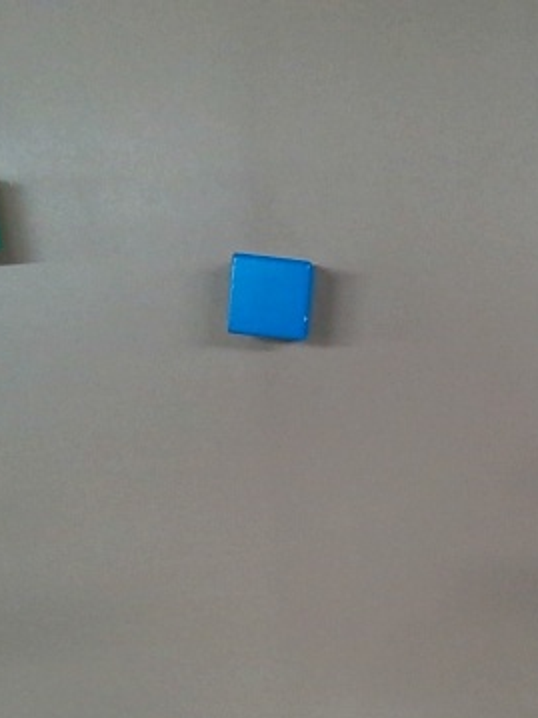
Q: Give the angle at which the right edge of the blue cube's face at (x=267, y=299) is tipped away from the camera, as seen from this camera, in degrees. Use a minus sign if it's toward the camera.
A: -7
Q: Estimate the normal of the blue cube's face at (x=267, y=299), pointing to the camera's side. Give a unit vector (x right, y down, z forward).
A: [-0.11, 0.08, -0.99]
